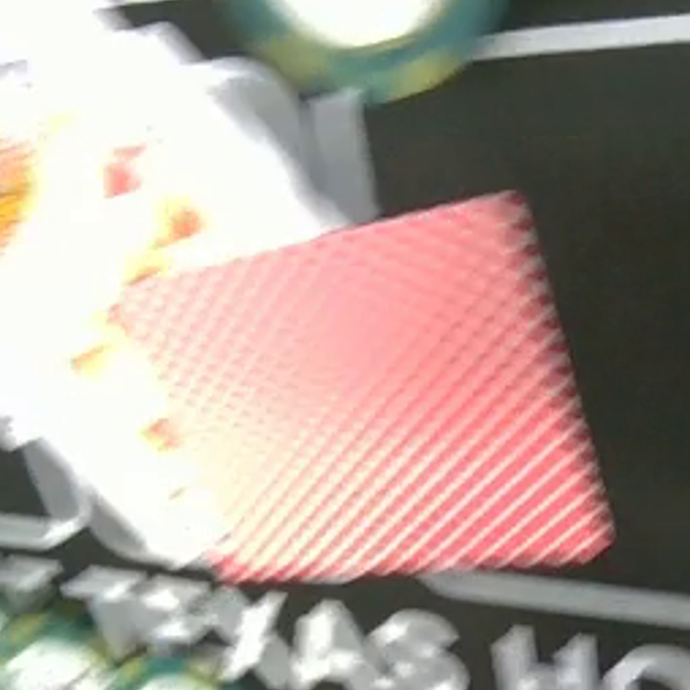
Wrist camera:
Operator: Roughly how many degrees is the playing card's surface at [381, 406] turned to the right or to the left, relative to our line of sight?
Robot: 31° left.
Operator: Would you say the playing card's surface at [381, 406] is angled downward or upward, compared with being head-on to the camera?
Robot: Down.
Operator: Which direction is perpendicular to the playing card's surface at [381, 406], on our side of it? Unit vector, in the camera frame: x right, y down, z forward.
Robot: [-0.50, 0.37, -0.78]
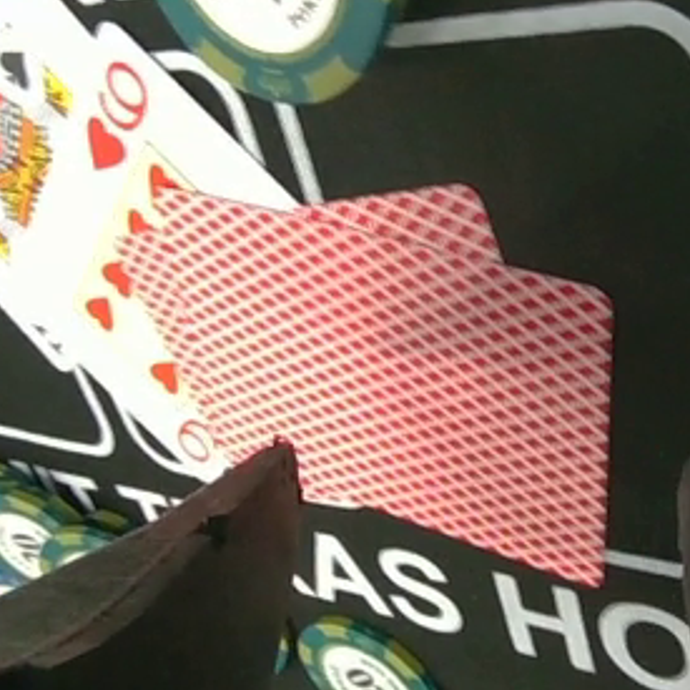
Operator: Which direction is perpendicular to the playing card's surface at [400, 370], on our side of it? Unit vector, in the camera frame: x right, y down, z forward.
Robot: [-0.57, 0.52, -0.63]
